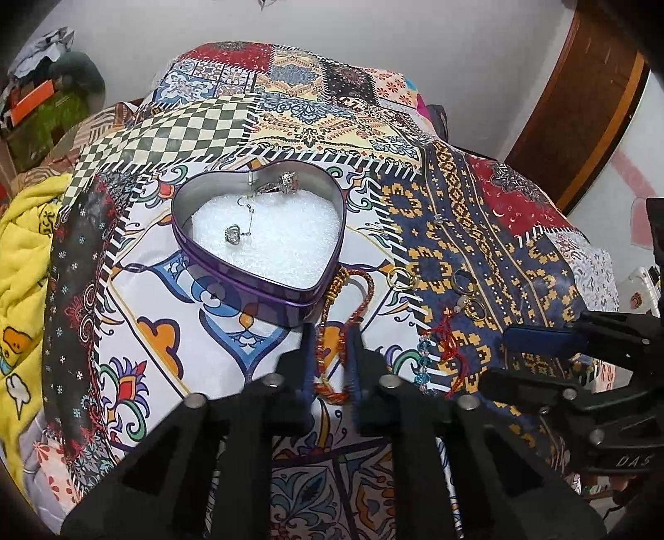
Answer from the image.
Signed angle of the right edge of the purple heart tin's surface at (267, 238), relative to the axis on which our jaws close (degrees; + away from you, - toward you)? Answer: 8
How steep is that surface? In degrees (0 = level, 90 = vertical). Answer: 8 deg
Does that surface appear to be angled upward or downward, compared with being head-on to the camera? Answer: upward
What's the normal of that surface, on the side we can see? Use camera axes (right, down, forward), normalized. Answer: (0.14, -0.66, -0.73)
